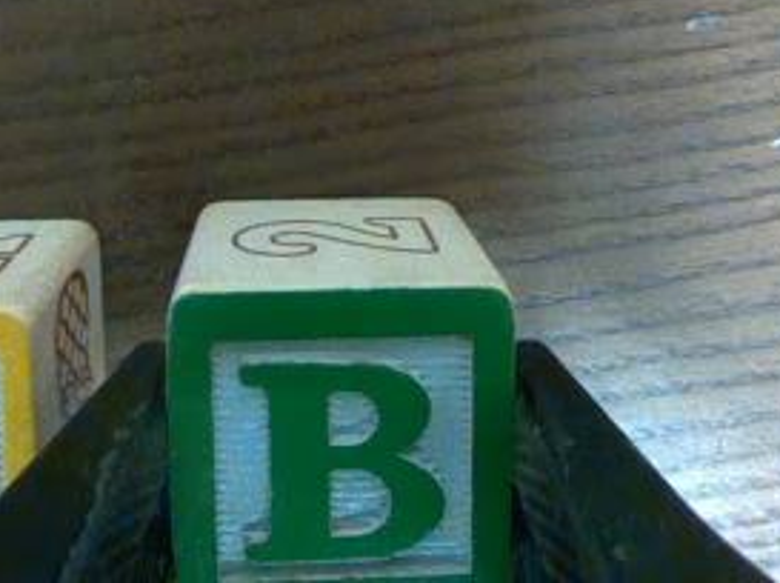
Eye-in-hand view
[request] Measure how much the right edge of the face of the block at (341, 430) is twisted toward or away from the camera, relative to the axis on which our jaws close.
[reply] Away by 3 degrees
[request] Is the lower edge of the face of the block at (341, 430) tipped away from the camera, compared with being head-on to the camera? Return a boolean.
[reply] True
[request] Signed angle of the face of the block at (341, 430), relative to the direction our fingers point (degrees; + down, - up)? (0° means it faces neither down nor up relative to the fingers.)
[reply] -26
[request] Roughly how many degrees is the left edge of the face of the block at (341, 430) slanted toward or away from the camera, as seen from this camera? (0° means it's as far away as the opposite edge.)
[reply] Toward by 4 degrees
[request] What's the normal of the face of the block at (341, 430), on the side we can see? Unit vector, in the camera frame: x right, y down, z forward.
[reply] x=0.11, y=0.23, z=-0.97
